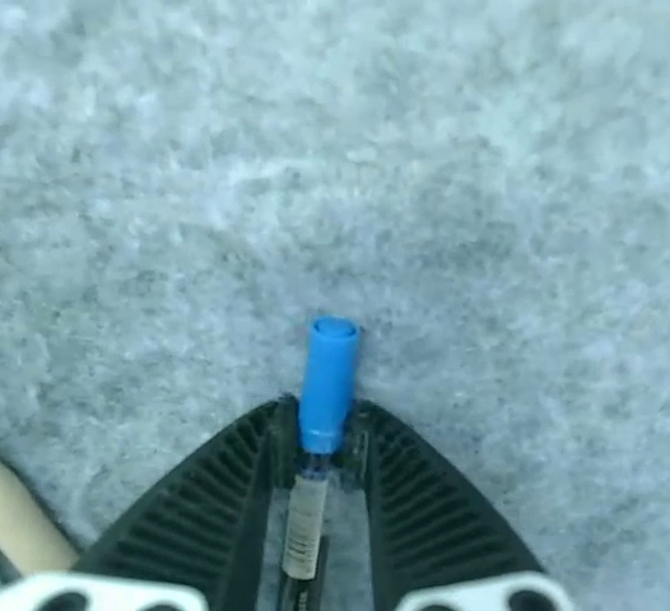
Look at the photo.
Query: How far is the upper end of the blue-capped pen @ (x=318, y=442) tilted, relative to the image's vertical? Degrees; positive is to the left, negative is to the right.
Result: -9
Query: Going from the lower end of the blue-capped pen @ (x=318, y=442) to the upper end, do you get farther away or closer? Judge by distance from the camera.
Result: closer
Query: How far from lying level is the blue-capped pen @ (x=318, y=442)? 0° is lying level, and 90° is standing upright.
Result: 7°
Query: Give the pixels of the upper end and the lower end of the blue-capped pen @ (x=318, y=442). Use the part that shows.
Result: (x=339, y=317) and (x=295, y=582)
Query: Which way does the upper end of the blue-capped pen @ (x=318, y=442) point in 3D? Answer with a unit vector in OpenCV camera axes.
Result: (0.15, -0.93, -0.33)
